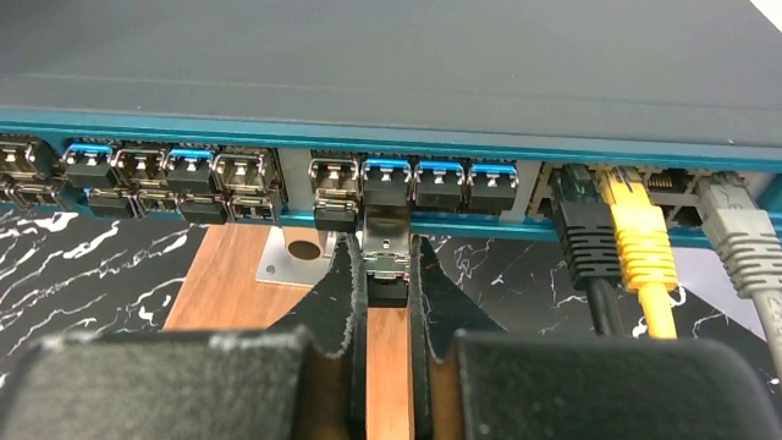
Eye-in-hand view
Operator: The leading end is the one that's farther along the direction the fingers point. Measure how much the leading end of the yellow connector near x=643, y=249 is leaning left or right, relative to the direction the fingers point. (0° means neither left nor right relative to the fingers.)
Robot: 3° right.
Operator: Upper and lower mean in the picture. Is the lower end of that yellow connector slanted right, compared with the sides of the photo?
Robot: Yep.
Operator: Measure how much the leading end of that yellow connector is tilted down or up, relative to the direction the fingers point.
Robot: 8° up.
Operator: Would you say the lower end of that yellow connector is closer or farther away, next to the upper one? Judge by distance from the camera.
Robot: Closer.
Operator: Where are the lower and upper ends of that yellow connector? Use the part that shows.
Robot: x=665, y=338 and x=622, y=166
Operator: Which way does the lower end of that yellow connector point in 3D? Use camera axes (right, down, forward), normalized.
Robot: (-0.05, 0.88, -0.47)
